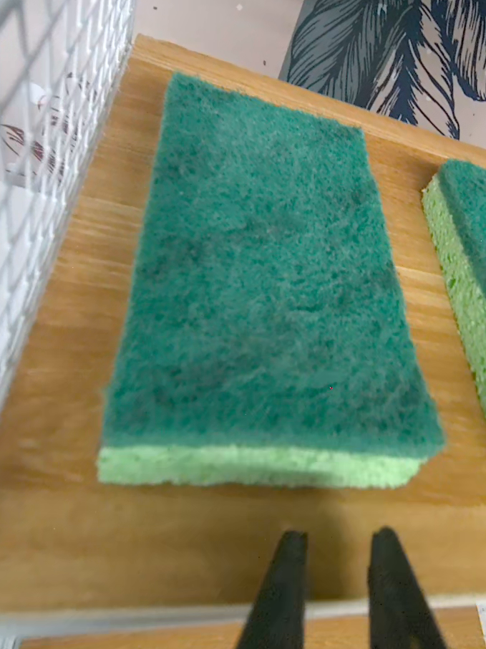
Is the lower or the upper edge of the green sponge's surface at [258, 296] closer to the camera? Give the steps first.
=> Normal (right, down, forward): x=0.19, y=-0.56, z=-0.81
Result: The lower edge.
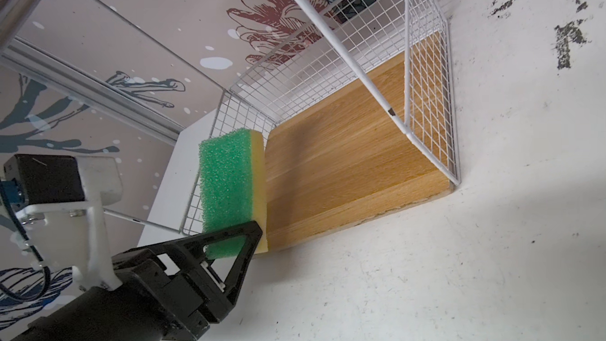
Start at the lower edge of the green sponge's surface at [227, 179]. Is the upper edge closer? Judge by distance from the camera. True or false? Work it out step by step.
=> Normal (right, down, forward): x=-0.57, y=-0.19, z=-0.80
Result: False.
